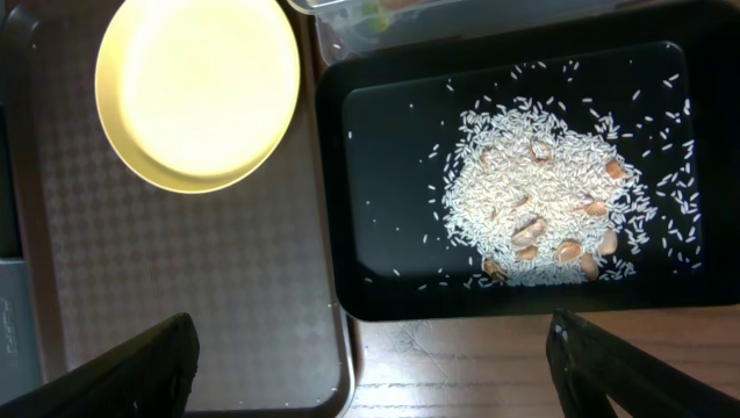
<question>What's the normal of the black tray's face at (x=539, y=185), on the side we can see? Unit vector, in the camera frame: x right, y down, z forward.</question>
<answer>x=-0.18, y=0.04, z=-0.98</answer>
